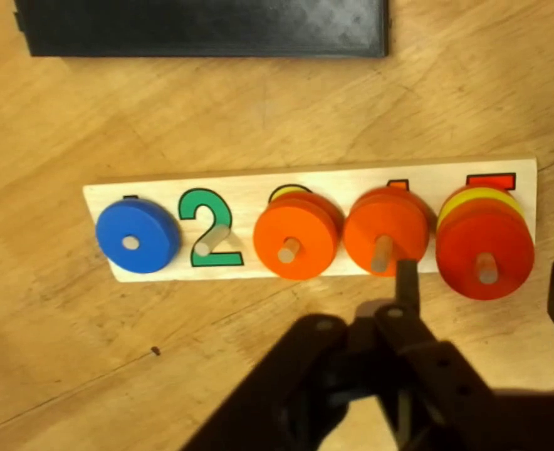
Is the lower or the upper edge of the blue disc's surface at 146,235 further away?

lower

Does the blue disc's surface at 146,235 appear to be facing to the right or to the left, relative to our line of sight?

left

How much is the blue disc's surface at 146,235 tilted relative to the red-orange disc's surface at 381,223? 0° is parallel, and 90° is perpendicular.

1 degree

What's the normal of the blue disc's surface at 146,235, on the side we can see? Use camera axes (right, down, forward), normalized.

(-0.32, 0.36, -0.88)

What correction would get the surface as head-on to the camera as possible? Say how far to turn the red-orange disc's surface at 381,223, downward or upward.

turn it up by 22 degrees

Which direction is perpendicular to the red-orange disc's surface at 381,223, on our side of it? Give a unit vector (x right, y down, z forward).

(-0.31, 0.38, -0.87)

